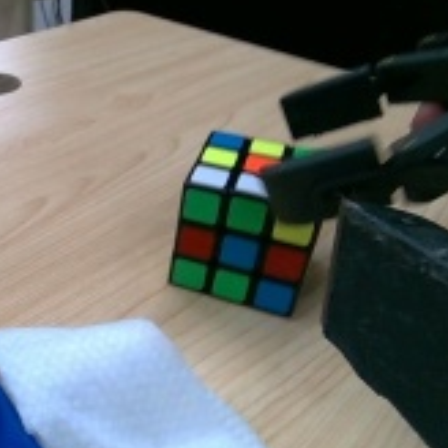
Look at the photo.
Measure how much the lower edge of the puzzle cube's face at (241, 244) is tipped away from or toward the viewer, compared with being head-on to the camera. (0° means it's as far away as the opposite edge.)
32 degrees away
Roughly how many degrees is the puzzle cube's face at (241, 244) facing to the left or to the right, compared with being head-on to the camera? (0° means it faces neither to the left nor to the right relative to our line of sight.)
11 degrees left
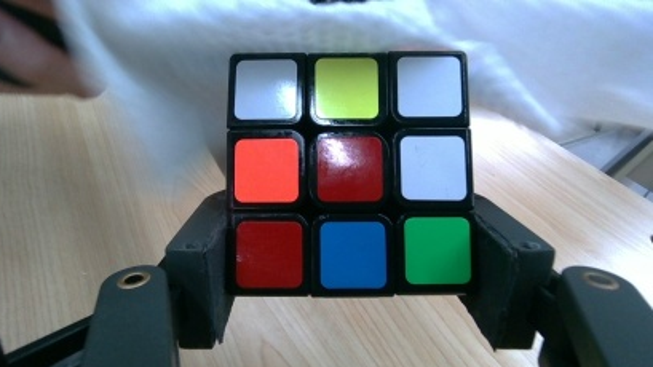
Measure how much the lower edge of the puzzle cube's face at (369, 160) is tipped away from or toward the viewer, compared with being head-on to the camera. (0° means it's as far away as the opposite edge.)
6 degrees toward
